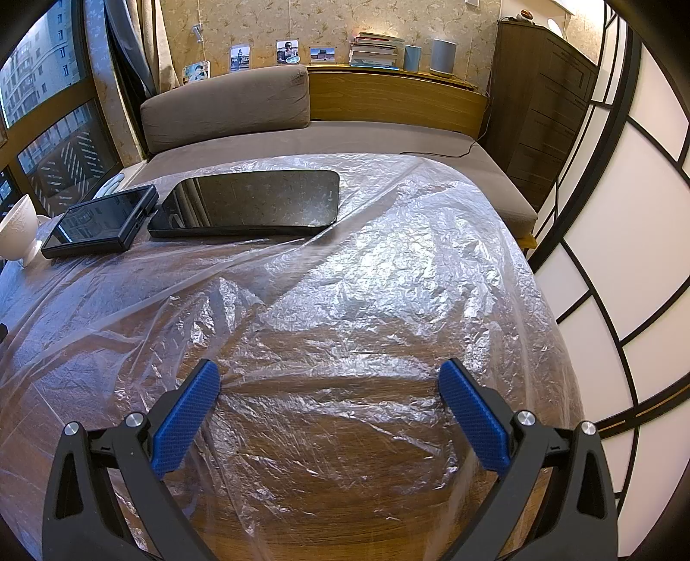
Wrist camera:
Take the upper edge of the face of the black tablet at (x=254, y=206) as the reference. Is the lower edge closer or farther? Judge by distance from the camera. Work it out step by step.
Normal (right, down, forward): x=0.03, y=-0.60, z=-0.80
Result: closer
